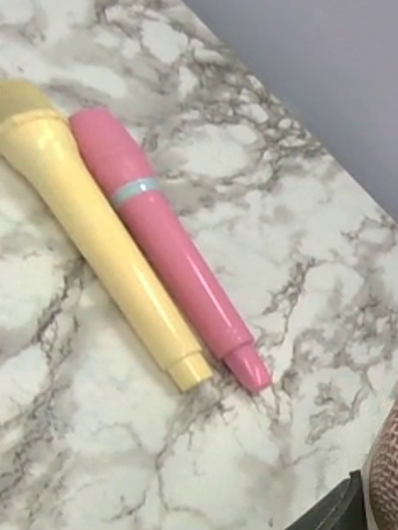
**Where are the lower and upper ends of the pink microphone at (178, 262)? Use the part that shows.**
(259, 390) and (82, 110)

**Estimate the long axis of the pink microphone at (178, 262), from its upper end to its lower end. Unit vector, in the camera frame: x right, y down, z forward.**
(0.47, 0.85, -0.24)

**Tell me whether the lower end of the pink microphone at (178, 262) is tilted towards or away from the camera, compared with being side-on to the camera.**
towards

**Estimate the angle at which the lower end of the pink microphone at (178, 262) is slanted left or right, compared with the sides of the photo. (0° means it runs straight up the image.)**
right by 32°

